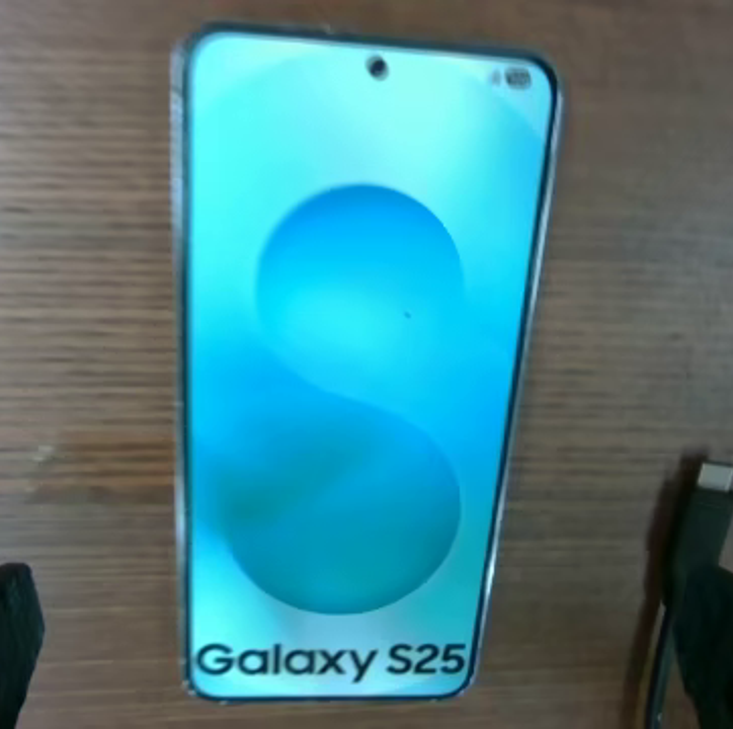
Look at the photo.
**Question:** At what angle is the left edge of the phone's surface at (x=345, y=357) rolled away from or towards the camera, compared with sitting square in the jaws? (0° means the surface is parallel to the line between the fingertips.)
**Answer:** towards by 6 deg

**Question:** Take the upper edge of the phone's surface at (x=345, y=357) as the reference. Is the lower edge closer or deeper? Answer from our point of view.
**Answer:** deeper

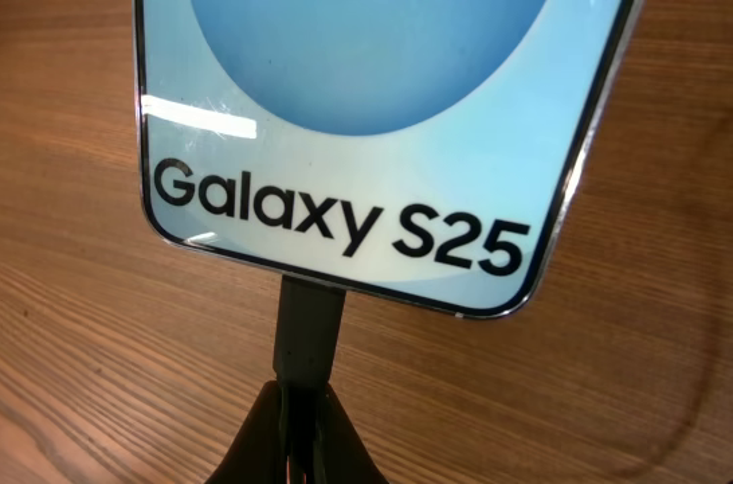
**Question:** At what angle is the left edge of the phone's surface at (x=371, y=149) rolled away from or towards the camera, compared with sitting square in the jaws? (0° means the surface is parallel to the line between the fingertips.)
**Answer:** away by 15 deg

